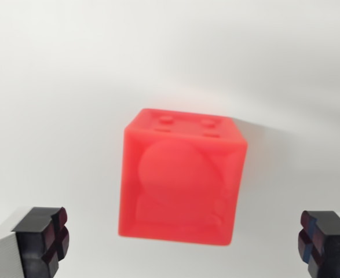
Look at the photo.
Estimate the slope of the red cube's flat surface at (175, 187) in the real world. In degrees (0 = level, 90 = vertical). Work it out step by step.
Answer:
Normal (right, down, forward): [-0.01, 0.27, -0.96]
Up: [-0.06, 0.28, -0.96]
Result: 3 deg
